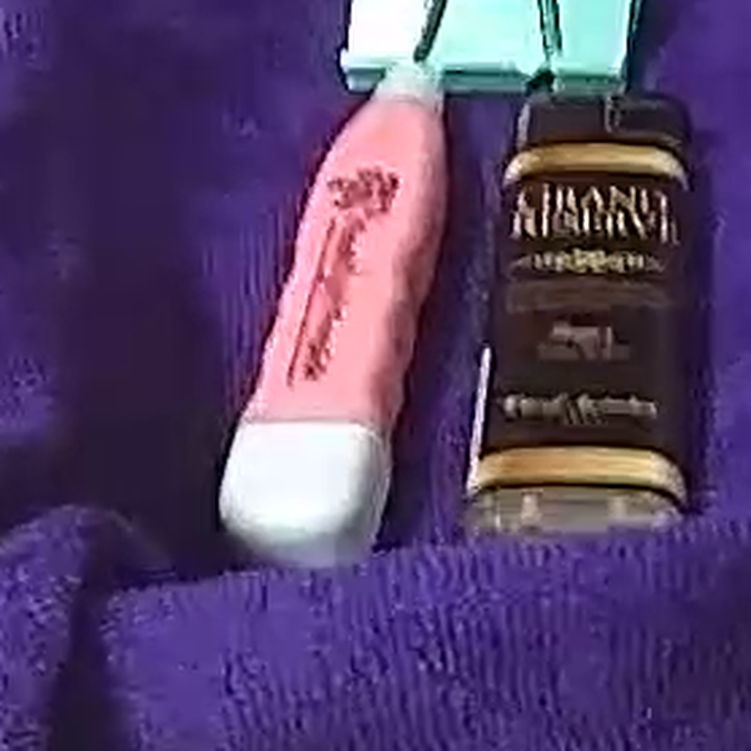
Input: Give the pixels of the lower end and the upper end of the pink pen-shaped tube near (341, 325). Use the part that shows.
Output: (279, 562) and (411, 91)
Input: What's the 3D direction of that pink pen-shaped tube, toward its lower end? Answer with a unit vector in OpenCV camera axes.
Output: [-0.16, 0.68, -0.72]
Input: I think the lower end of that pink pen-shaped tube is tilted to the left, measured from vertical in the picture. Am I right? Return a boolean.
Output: True
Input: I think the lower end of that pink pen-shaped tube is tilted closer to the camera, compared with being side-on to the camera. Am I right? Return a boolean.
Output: True
